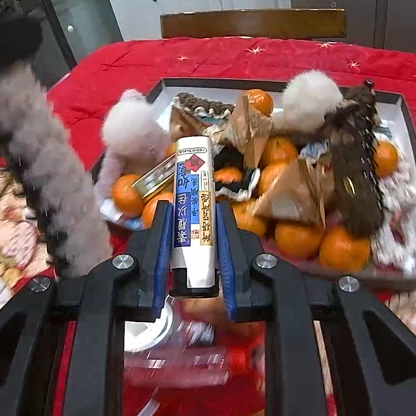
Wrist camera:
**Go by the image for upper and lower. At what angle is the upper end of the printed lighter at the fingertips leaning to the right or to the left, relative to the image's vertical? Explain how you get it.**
Ends: upper (196, 136); lower (194, 297)
Result: 0°

